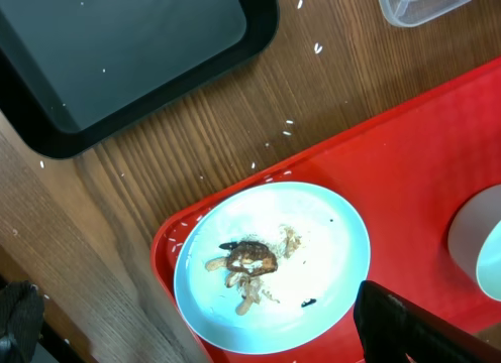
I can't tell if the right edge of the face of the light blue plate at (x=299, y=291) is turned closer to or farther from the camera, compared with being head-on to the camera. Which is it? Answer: farther from the camera
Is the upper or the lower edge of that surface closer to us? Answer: the upper edge
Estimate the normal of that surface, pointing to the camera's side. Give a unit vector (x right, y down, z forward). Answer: x=0.24, y=0.33, z=-0.91
